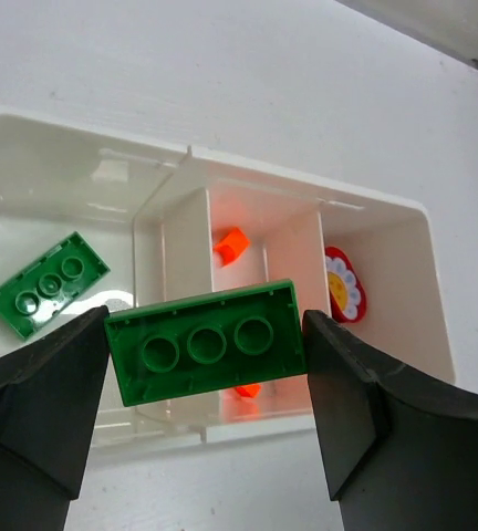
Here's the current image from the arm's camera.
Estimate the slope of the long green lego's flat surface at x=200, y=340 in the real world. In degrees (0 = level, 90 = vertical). 33°
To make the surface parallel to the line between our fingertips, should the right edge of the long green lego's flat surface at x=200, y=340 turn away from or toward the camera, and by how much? Turn it 2° toward the camera
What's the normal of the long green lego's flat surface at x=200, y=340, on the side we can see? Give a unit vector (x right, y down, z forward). [0.06, 0.01, -1.00]
